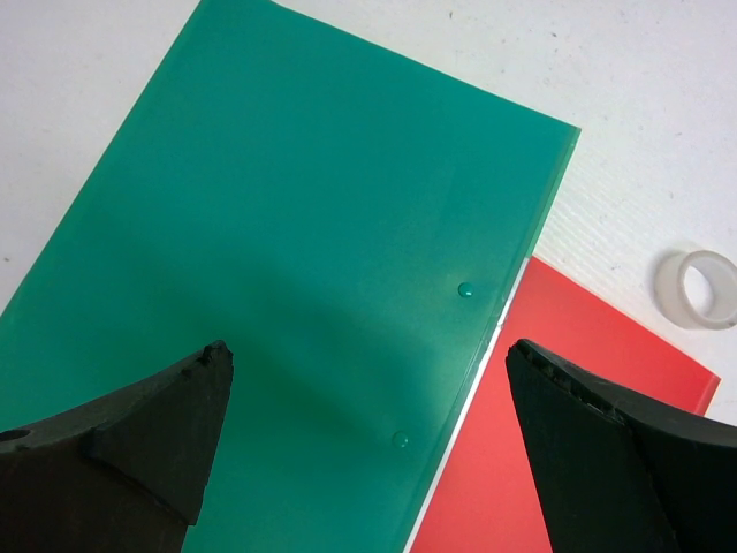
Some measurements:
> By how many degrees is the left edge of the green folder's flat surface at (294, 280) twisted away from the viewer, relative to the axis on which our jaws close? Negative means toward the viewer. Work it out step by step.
Normal (right, down, forward): [0.01, -0.15, -0.99]
Line between the fingertips: [1.00, -0.01, -0.01]
Result: -1
